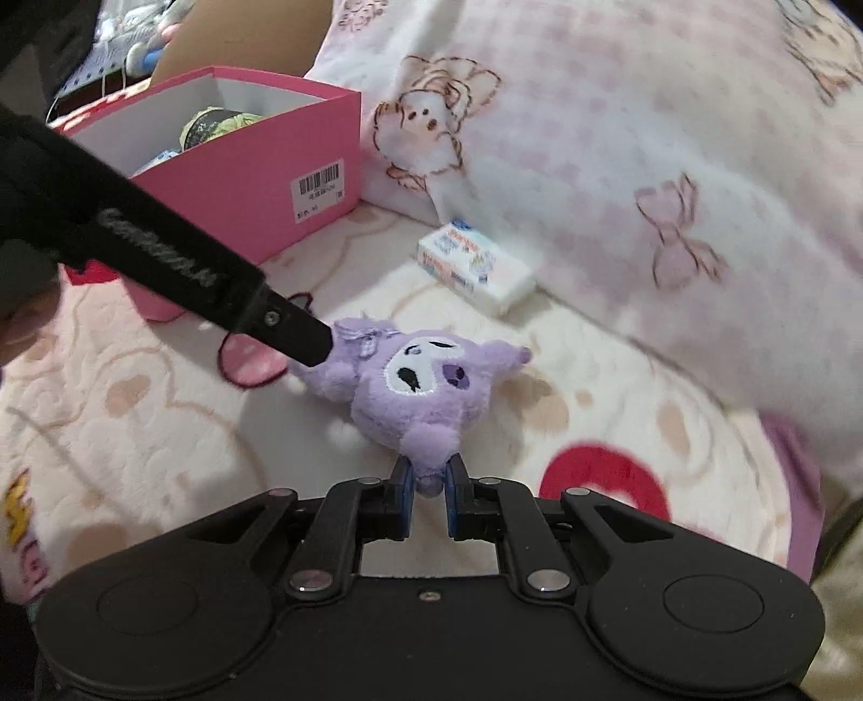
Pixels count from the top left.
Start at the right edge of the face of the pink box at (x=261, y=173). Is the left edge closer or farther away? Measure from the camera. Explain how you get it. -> Normal (right, down, forward): x=0.75, y=0.57, z=-0.34
Result: closer
